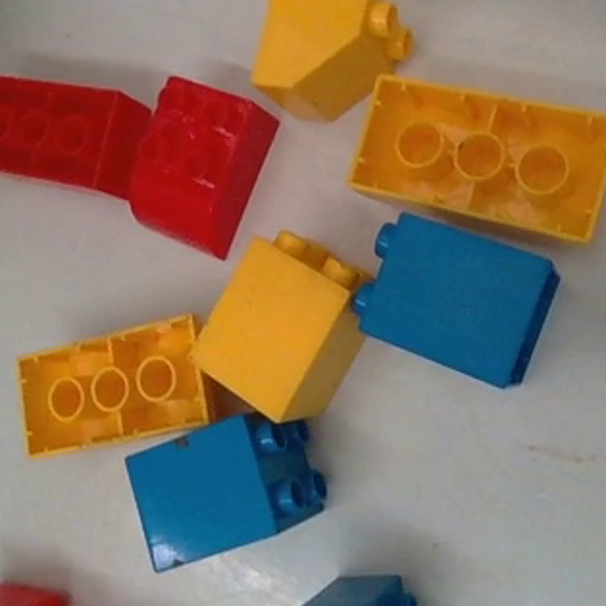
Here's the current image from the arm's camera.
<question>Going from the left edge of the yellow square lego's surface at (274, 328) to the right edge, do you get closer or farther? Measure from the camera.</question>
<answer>Closer.</answer>
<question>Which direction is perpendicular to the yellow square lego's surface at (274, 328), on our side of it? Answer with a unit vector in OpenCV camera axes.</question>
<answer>(-0.37, -0.09, -0.92)</answer>
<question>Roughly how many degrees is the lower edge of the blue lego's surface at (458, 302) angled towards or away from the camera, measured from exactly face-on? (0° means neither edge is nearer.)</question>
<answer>5 deg towards the camera.</answer>
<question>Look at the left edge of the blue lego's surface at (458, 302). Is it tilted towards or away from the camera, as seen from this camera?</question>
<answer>Away from the camera.</answer>
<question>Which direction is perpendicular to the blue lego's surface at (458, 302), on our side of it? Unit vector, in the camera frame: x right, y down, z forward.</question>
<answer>(-0.38, -0.08, -0.92)</answer>
